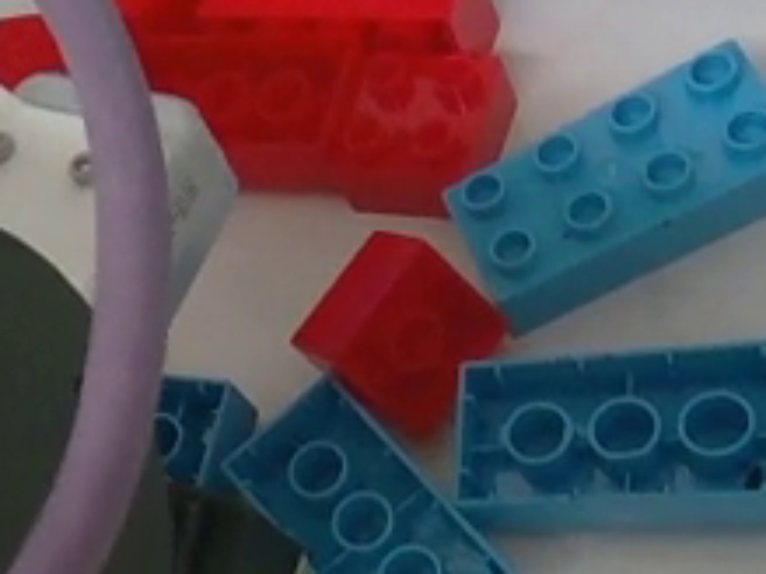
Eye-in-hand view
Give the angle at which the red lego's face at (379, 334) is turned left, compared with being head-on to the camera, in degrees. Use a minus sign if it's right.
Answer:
-32
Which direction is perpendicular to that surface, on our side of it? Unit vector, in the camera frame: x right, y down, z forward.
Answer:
(0.52, 0.10, -0.85)
